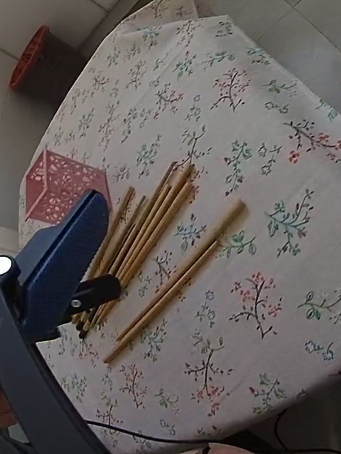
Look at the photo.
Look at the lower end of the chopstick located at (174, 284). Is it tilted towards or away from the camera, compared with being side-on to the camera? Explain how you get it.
Ends: lower (103, 361); upper (244, 202)
Axis, upper to lower (right, down, forward): [-0.55, 0.71, 0.44]
Result: away
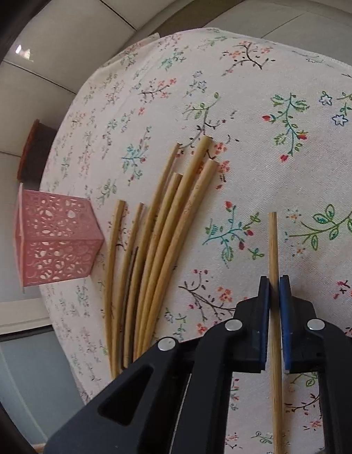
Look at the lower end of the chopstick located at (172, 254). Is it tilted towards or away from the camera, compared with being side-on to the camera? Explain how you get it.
Ends: lower (144, 352); upper (214, 160)
Axis, upper to lower (right, down, forward): [-0.37, 0.89, 0.25]
Result: away
